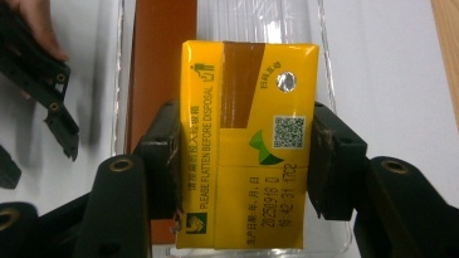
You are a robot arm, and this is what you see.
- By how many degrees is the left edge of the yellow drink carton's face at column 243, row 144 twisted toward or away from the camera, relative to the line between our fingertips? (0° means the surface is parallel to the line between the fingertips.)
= 0°
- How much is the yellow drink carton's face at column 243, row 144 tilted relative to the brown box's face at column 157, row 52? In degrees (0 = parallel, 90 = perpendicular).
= 23°
